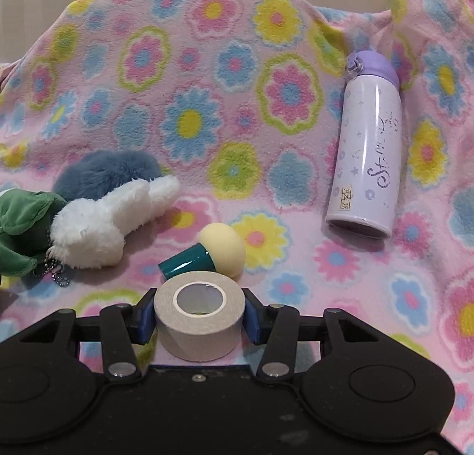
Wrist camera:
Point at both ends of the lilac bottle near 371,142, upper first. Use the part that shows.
372,50 and 356,233
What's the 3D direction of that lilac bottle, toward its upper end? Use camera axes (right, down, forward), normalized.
[0.30, -0.95, 0.08]
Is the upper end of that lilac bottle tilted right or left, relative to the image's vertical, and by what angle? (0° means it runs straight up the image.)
5° right.
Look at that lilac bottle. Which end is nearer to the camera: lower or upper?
The lower end.
